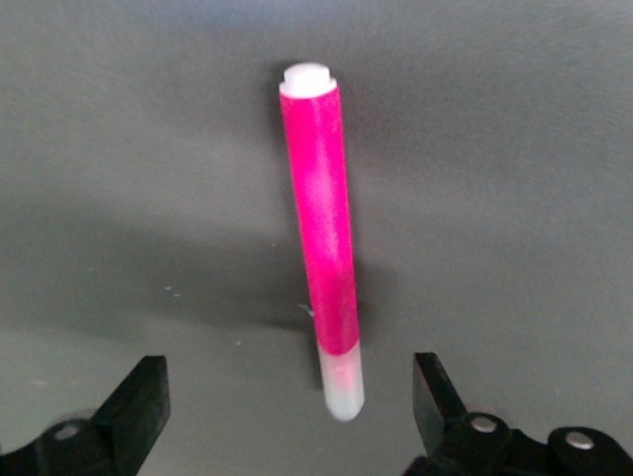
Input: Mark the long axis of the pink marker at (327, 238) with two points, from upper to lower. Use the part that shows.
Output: (307, 62) and (347, 421)
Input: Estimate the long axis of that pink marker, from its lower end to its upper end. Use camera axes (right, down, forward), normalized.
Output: (-0.10, -0.83, -0.55)
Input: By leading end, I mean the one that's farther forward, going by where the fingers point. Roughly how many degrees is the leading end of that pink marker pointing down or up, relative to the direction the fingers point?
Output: Down by 64 degrees
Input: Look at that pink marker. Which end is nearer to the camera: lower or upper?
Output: The upper end
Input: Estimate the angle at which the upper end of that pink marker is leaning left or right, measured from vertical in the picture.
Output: Left by 6 degrees
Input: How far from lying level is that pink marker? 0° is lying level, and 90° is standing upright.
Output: 1 degree
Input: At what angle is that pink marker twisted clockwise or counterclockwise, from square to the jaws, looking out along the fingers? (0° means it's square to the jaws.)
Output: Counterclockwise by 5 degrees
